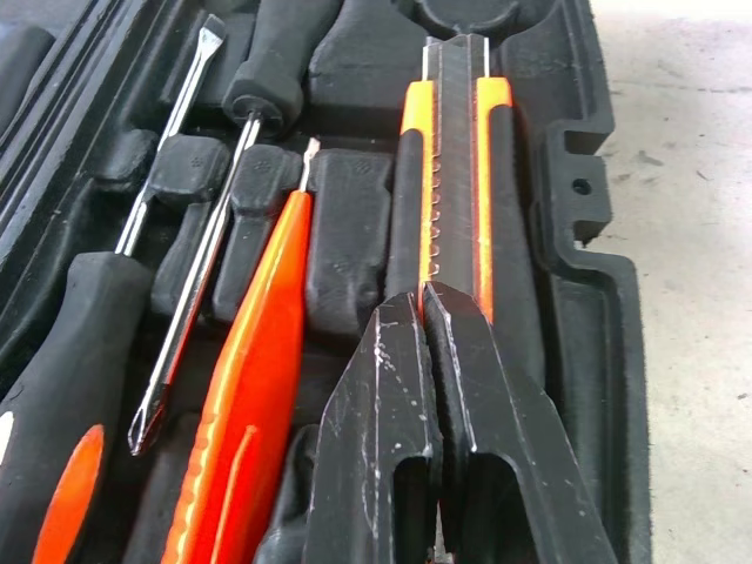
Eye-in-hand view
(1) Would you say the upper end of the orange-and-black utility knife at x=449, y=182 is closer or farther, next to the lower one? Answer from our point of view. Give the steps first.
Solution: Ends: upper x=464, y=34; lower x=435, y=314
Axis, lower to upper (right, down, forward): x=0.15, y=-0.90, z=0.41
Result: Farther.
